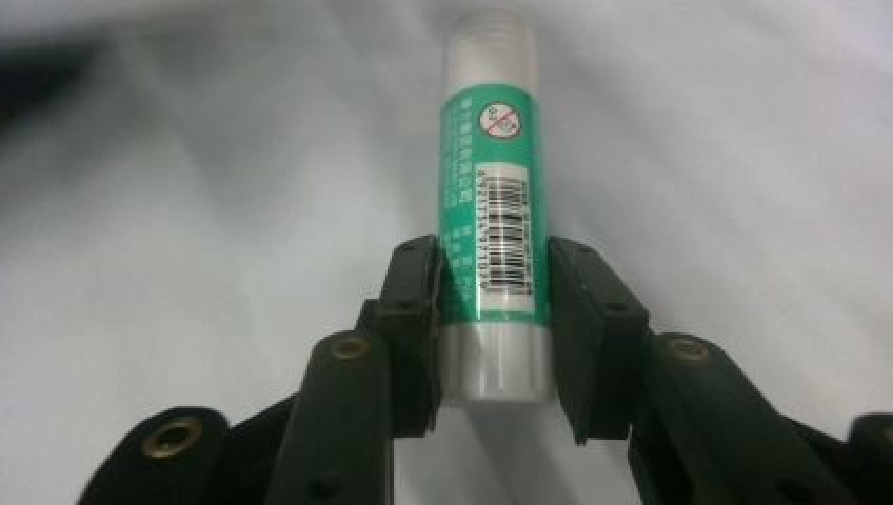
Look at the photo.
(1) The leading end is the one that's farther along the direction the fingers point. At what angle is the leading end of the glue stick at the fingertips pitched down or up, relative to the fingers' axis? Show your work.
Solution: Ends: upper (486, 11); lower (496, 405)
Axis, lower to upper (right, down, forward): x=0.01, y=-0.94, z=0.35
Fingers: x=-0.01, y=-0.31, z=0.95
Result: 52° up.
